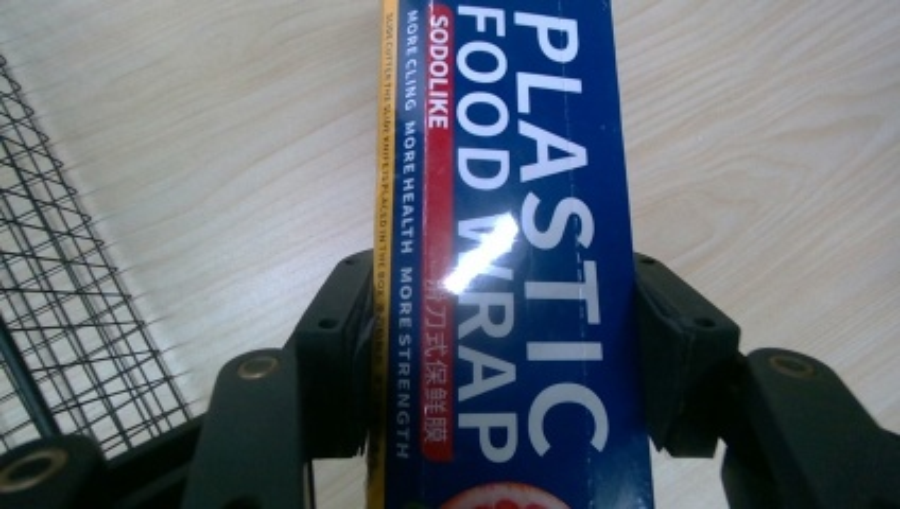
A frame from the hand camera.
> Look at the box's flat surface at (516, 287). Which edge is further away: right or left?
Right.
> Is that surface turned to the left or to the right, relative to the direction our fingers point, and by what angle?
8 degrees right.
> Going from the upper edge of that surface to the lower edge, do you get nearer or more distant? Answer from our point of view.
Nearer.
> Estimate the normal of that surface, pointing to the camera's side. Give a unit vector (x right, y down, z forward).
(0.12, -0.24, -0.96)
